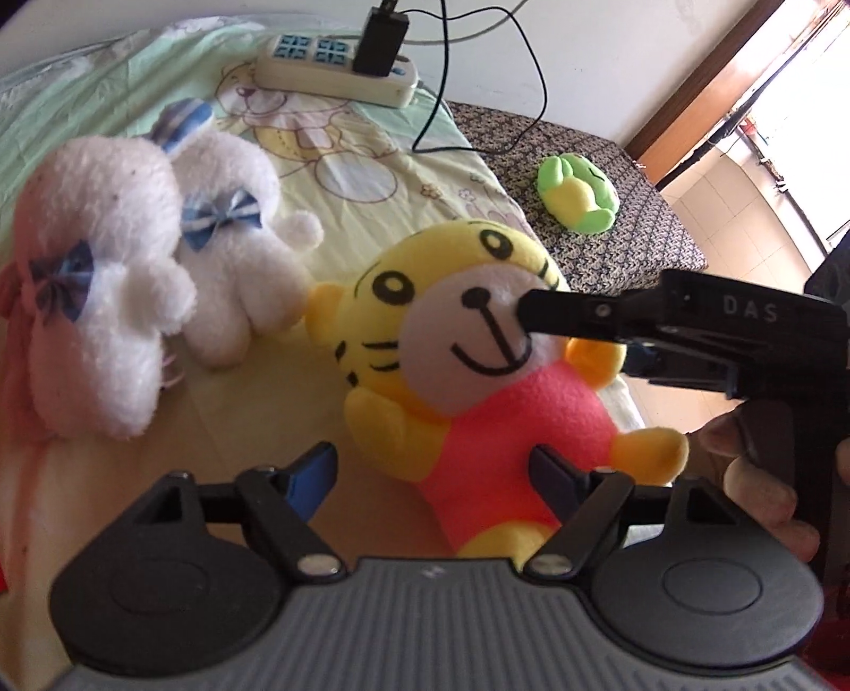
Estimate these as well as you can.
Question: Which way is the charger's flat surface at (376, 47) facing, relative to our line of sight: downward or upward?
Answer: downward

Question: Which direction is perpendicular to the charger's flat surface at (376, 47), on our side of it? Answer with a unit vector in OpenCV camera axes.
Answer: [0.11, 0.90, -0.42]

